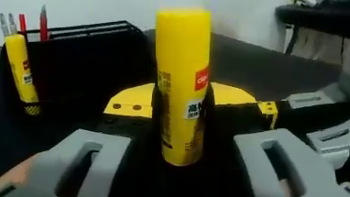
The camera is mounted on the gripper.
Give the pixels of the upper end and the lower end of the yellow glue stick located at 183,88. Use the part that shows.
185,9 and 181,165
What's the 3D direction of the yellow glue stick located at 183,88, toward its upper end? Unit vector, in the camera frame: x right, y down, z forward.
[0.01, -0.85, -0.53]
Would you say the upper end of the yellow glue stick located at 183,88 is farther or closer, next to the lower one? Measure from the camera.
closer
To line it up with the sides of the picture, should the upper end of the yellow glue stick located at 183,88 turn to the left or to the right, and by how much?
turn it 1° to the left
